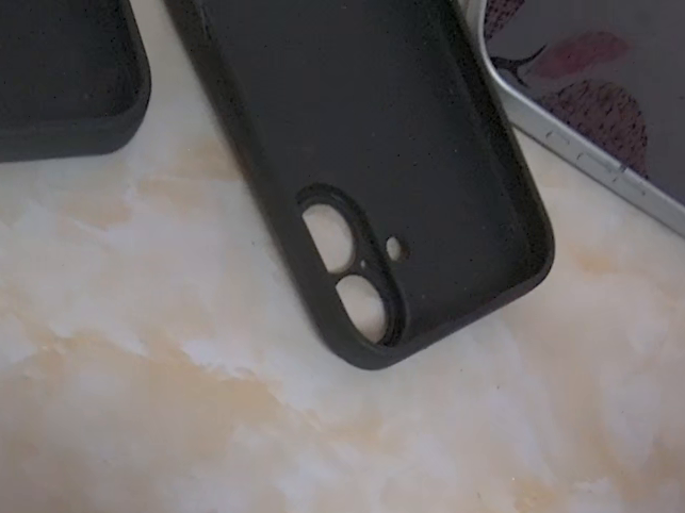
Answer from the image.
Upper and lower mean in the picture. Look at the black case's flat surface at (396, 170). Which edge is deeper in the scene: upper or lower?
upper
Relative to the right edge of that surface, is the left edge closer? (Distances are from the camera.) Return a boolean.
true
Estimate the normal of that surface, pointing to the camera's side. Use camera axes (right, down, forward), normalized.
[0.45, -0.42, -0.79]
